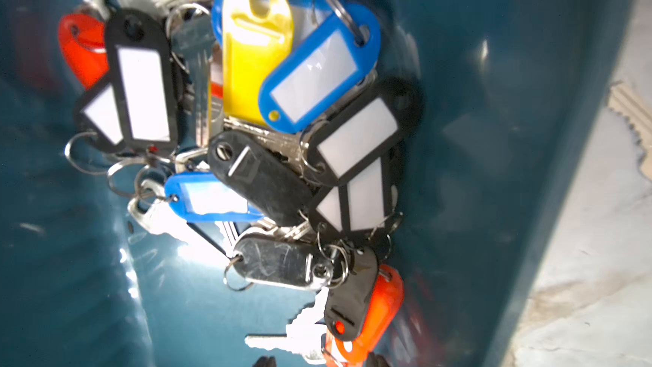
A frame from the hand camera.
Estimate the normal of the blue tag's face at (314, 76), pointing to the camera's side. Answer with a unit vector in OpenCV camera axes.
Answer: [0.20, 0.55, -0.81]
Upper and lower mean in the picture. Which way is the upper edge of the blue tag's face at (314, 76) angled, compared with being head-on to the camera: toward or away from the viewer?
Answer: toward
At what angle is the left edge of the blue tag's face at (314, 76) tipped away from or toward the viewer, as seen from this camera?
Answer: 10° toward
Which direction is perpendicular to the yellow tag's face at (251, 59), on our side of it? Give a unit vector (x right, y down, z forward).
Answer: [-0.03, 0.47, -0.88]
